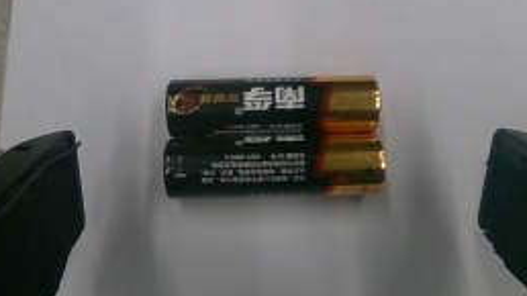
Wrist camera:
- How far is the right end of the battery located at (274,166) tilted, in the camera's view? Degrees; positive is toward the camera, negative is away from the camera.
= -3
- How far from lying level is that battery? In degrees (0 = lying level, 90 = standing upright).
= 1°.
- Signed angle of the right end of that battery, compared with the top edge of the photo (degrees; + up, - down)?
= 1
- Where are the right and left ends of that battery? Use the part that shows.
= (387,164) and (164,167)
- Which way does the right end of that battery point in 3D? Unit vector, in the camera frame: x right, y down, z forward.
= x=1.00, y=-0.01, z=0.03
